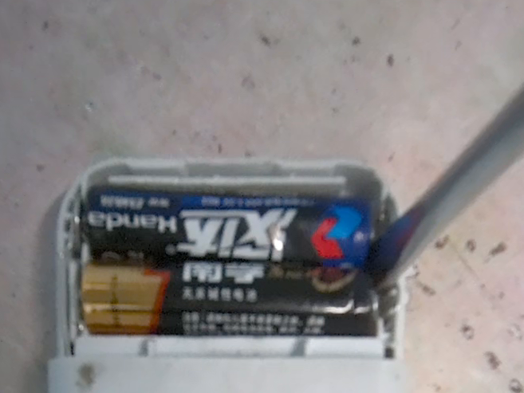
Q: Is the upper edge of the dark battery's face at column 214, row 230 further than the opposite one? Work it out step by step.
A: Normal (right, down, forward): (0.01, -0.32, -0.95)
Result: Yes.
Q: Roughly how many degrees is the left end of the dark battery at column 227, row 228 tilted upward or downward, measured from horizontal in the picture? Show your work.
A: Ends: left column 82, row 225; right column 371, row 231
Result: Upward by 1 degree.
